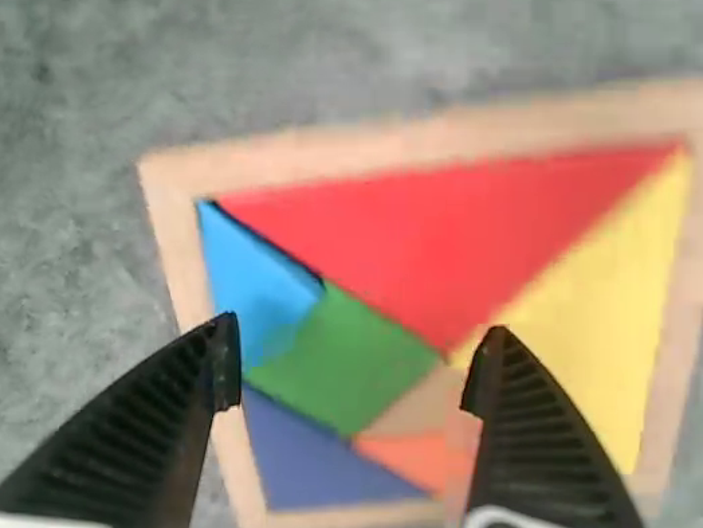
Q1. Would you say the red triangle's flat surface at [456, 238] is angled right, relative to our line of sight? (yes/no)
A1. Yes

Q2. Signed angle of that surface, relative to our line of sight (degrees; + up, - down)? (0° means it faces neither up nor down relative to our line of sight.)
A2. -27

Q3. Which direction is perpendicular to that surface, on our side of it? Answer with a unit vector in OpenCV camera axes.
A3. (0.09, 0.48, -0.87)

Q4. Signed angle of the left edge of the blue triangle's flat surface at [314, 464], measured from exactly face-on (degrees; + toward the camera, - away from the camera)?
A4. 1

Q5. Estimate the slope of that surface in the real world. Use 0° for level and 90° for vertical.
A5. 0 deg

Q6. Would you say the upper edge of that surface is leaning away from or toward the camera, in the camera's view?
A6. Toward

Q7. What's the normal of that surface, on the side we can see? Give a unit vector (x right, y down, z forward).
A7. (0.08, 0.49, -0.87)

